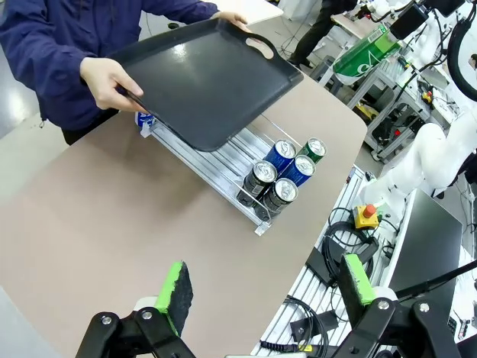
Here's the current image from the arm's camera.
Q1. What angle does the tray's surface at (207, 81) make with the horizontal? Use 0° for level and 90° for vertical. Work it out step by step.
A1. Normal (right, down, forward): (0.34, -0.47, -0.81)
Up: (0.33, -0.50, -0.80)
Result: 2 deg

